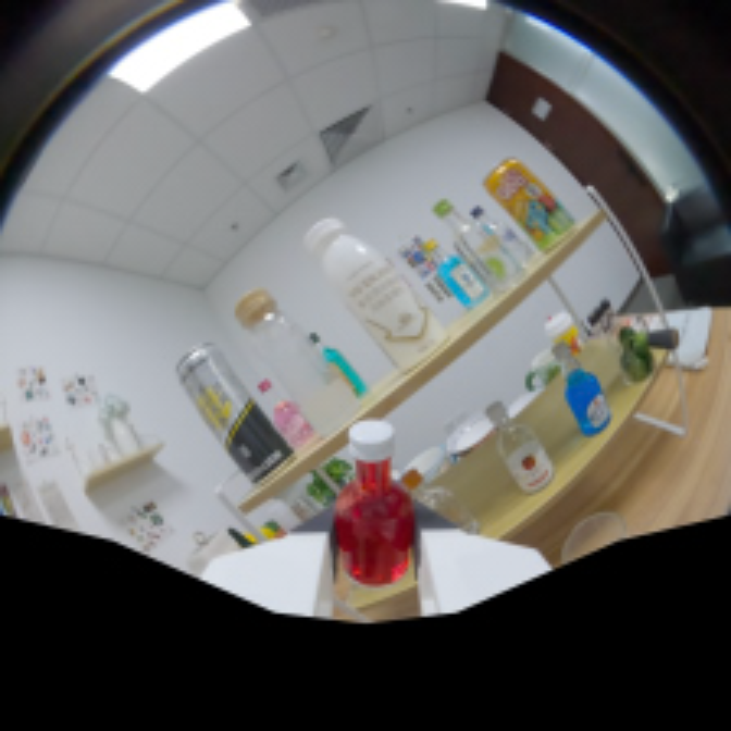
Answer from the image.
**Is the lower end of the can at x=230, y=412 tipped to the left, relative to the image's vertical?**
Nope

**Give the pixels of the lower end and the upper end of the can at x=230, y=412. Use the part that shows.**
x=274, y=468 and x=190, y=353

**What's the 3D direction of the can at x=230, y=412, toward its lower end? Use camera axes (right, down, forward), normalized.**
(0.64, 0.76, -0.03)

